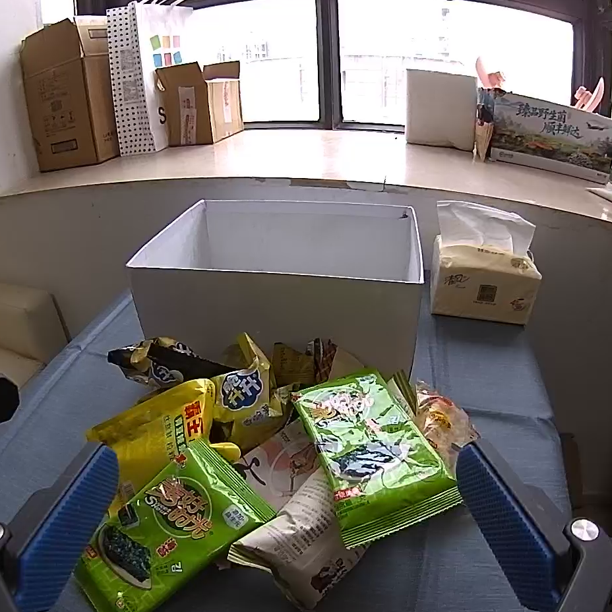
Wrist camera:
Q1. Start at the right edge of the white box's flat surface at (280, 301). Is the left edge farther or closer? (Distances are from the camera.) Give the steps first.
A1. Normal (right, down, forward): [-0.18, 0.53, -0.83]
Result: farther

